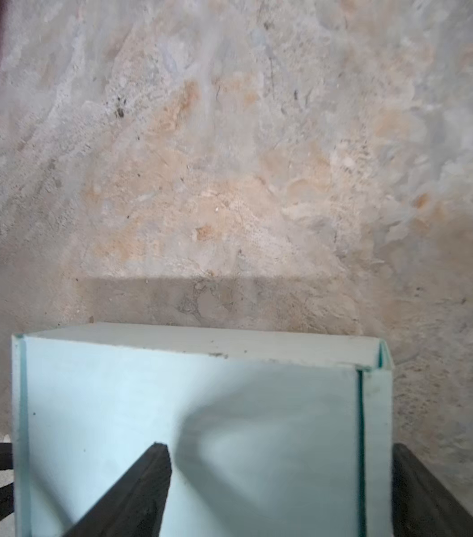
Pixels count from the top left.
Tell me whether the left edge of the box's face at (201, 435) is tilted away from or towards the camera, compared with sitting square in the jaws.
Away
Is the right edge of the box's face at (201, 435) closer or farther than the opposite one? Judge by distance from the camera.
Closer
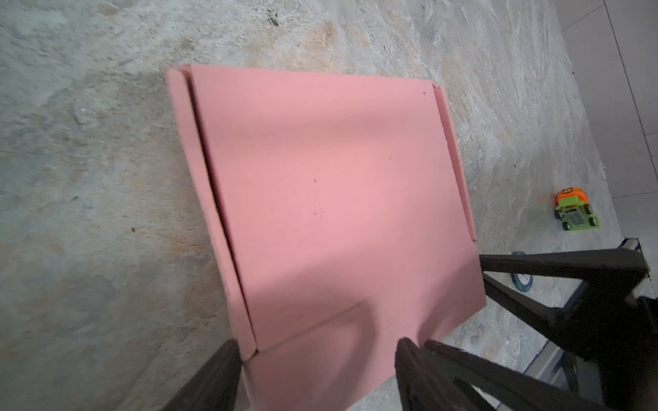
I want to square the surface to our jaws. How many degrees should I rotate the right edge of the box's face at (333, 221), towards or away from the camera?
Turn it towards the camera by 26 degrees
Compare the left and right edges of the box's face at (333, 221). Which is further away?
Right
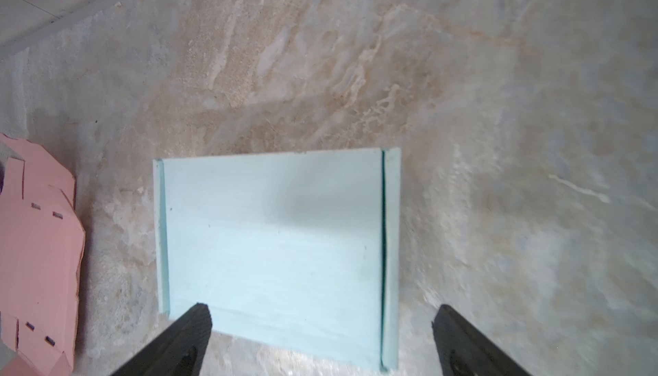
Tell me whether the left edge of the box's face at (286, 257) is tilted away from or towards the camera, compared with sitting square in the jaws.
Away
